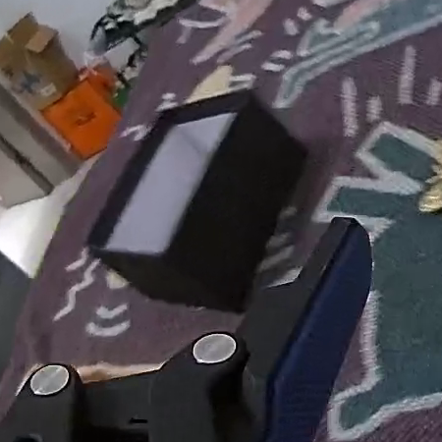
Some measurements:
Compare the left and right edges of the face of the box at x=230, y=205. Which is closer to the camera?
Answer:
left
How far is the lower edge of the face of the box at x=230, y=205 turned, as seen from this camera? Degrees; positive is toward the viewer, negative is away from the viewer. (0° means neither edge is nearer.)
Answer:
3
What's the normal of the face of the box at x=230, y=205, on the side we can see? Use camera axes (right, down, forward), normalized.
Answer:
x=0.61, y=-0.02, z=-0.80
